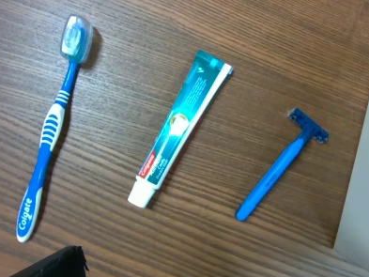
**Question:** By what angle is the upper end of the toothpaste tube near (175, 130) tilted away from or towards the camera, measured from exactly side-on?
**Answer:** Away from the camera by 6°

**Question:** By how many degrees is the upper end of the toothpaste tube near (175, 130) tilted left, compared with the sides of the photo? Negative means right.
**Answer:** -29

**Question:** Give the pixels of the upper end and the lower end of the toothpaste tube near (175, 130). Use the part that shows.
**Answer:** (216, 57) and (135, 204)

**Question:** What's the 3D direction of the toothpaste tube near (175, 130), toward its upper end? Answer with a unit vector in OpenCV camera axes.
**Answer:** (0.47, -0.88, 0.10)

